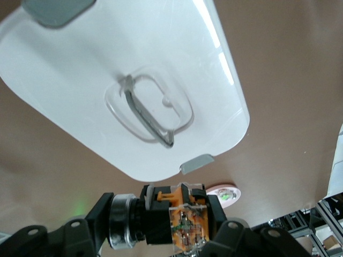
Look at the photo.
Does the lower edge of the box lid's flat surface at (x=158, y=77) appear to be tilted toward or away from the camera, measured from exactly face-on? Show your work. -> Normal (right, down, forward): [0.16, 0.68, -0.71]
Result: away
